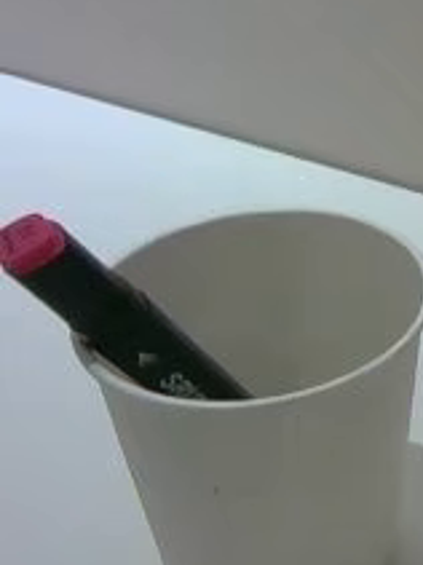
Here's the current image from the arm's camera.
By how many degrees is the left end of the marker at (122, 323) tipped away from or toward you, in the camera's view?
Toward by 37°
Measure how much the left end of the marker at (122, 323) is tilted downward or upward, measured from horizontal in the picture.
Up by 39°
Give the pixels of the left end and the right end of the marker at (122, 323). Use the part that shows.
(3, 227) and (232, 412)
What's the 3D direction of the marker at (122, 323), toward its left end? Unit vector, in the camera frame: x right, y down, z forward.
x=-0.53, y=-0.58, z=-0.62
